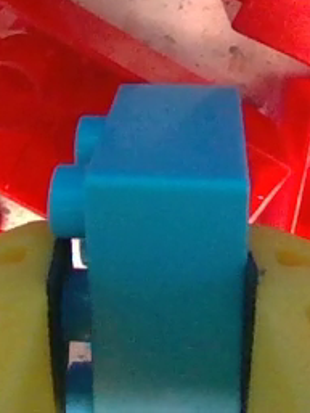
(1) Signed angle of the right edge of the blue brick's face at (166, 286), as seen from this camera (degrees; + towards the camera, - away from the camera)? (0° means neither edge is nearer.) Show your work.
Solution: Normal (right, down, forward): x=-0.04, y=0.53, z=-0.85
Result: 2
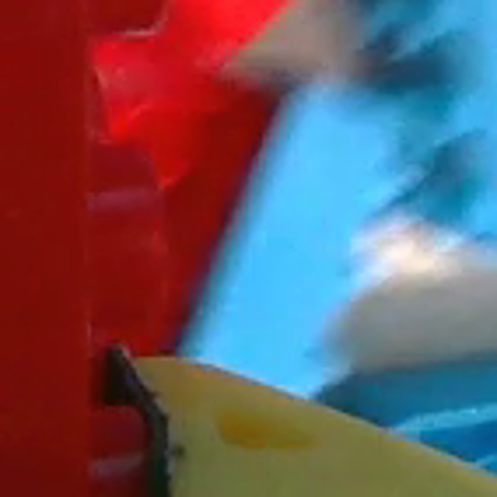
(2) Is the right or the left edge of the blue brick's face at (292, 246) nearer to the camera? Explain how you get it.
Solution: Normal (right, down, forward): x=0.40, y=0.19, z=-0.90
Result: Left.
